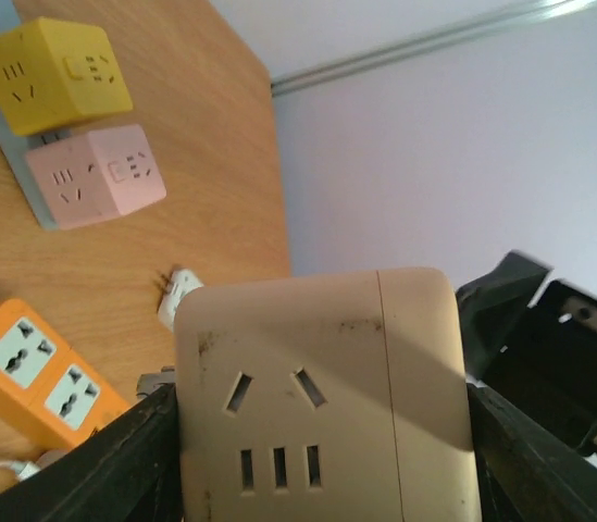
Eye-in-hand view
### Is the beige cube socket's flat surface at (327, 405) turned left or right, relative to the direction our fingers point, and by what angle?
Left by 2°

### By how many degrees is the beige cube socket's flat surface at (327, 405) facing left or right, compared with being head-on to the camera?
Left by 2°

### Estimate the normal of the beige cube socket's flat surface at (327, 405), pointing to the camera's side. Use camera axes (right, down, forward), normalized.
[-0.10, -0.17, -0.98]

